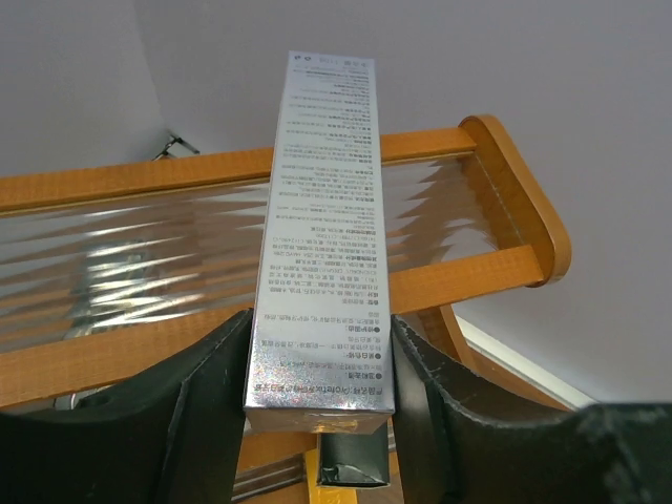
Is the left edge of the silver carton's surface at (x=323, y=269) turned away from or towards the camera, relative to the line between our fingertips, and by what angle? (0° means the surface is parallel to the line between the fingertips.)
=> Towards by 5°.
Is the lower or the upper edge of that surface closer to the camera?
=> Lower.
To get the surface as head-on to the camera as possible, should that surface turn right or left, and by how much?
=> Turn it left by 4°.
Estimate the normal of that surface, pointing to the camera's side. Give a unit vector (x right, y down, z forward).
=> (0.10, -0.50, -0.86)
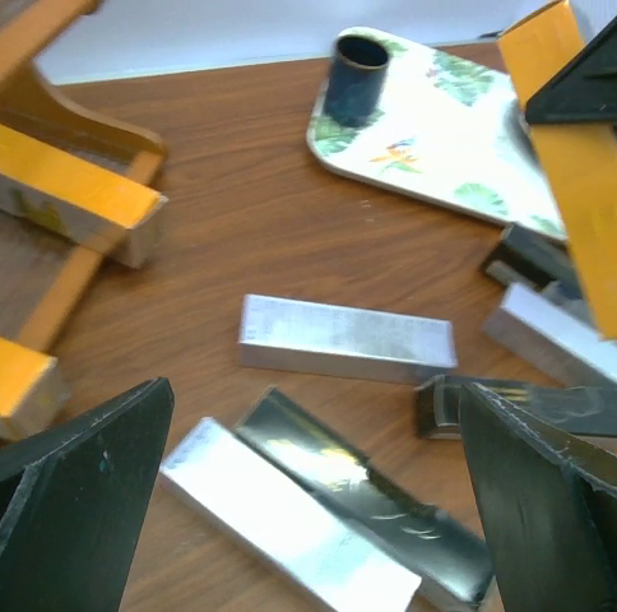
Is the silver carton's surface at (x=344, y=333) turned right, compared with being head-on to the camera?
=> Yep.
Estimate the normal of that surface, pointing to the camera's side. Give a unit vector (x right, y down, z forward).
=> (0.20, -0.53, -0.83)
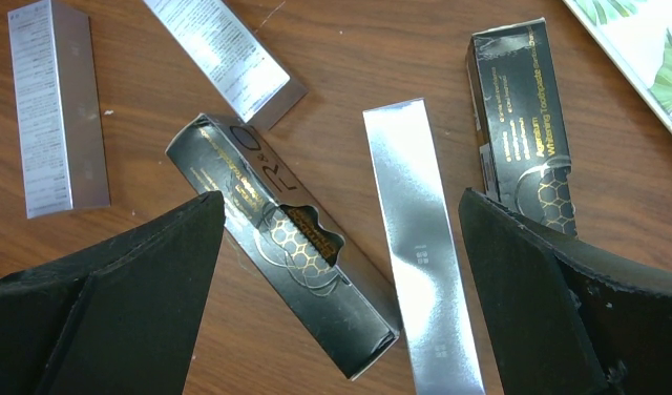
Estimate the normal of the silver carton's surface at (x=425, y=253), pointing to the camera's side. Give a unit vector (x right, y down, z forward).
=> (-0.26, 0.03, -0.97)
